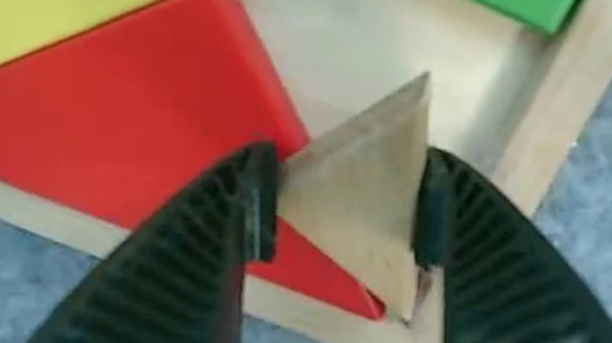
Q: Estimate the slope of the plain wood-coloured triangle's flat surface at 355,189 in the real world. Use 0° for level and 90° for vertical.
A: 6 degrees
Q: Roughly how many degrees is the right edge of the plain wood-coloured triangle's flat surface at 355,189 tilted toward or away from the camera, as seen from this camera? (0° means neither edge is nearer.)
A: 12 degrees toward
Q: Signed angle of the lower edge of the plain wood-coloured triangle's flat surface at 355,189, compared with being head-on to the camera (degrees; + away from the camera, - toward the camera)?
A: 37
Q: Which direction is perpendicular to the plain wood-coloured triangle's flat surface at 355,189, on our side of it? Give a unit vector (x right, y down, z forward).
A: (-0.23, 0.57, -0.79)
